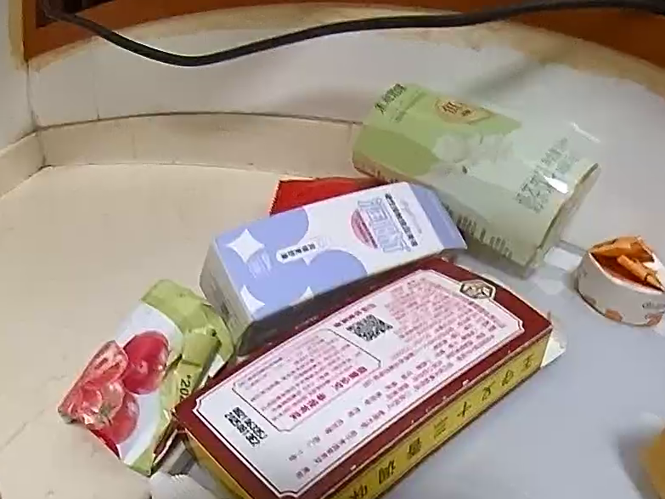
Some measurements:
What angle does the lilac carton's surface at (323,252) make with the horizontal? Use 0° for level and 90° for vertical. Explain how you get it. Normal (right, down, forward): [0.32, -0.48, -0.82]
Up: [0.00, -0.86, -0.51]
Result: 34°
